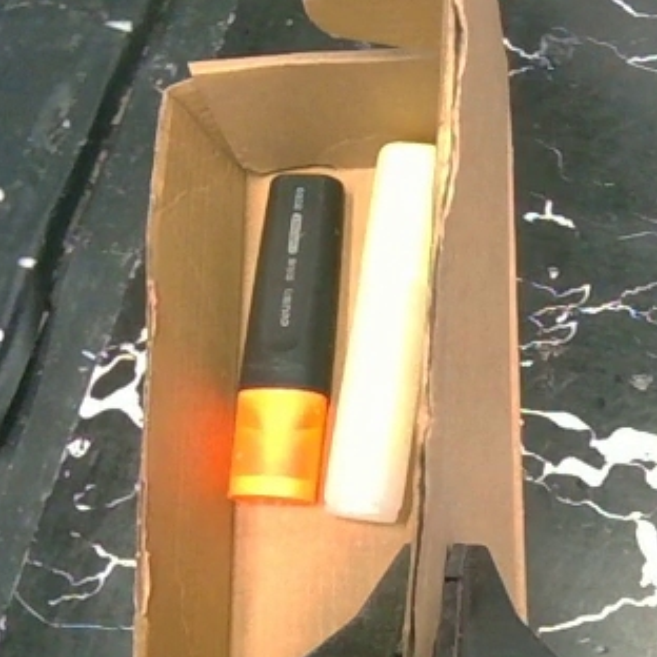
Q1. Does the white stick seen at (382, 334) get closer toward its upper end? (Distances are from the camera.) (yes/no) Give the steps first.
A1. Ends: upper (407, 140); lower (357, 519)
Axis, lower to upper (right, down, forward): x=0.14, y=-0.97, z=0.19
Result: No.

